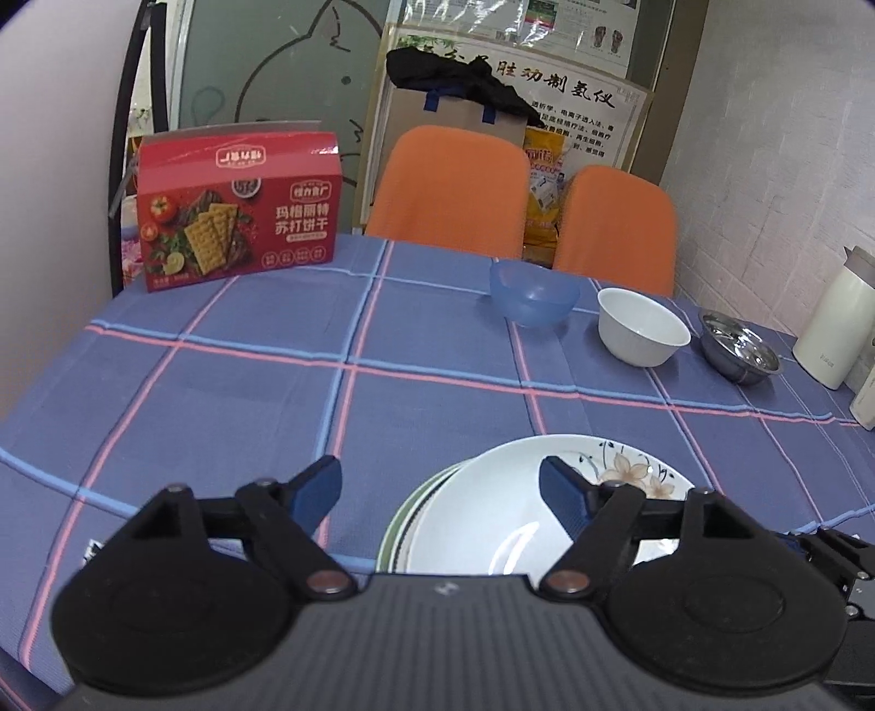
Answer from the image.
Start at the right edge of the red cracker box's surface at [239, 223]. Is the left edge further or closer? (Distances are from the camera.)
Closer.

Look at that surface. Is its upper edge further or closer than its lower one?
Closer.

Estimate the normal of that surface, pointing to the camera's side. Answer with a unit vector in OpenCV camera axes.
(0.55, 0.54, -0.64)

